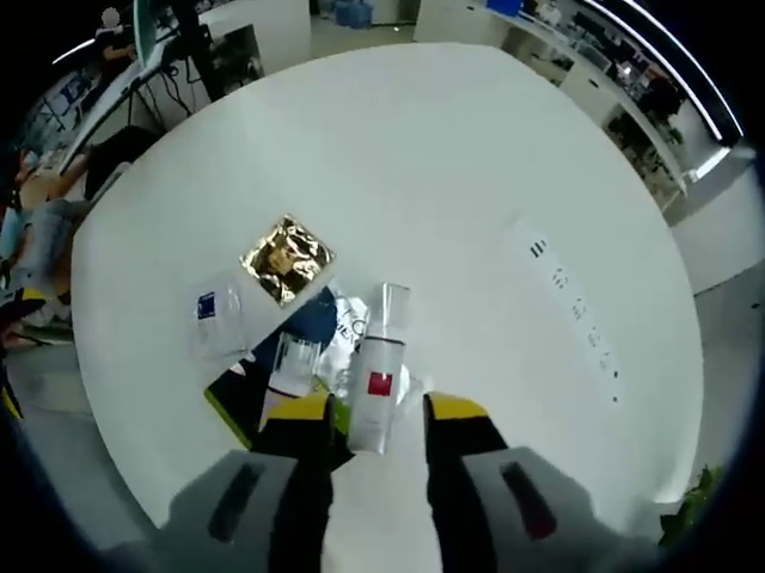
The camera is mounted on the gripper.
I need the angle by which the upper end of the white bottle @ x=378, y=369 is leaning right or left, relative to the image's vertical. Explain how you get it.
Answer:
Ends: upper x=392, y=283; lower x=363, y=453
Result: Right by 9 degrees
